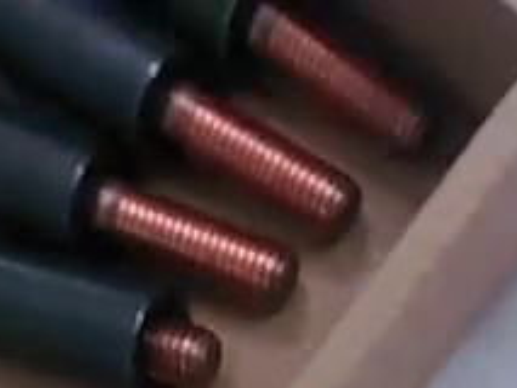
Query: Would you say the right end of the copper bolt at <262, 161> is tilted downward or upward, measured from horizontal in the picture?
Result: downward
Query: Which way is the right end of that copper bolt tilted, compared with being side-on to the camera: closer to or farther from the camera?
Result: closer to the camera
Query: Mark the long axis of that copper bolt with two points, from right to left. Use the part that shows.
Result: <356, 212> and <163, 106>
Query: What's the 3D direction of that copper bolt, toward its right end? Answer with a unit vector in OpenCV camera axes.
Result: [0.87, 0.44, -0.24]
